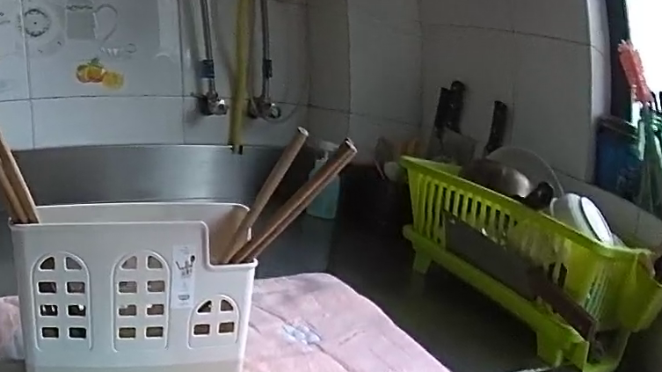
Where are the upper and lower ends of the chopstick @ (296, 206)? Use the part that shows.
(354, 145) and (236, 268)
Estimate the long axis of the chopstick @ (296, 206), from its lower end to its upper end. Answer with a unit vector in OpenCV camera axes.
[0.70, -0.69, -0.20]
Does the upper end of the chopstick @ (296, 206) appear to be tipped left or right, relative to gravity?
Right
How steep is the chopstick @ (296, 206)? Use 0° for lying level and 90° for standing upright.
53 degrees
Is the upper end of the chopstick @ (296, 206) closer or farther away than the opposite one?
Closer
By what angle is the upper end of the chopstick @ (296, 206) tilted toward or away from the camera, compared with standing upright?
8 degrees toward
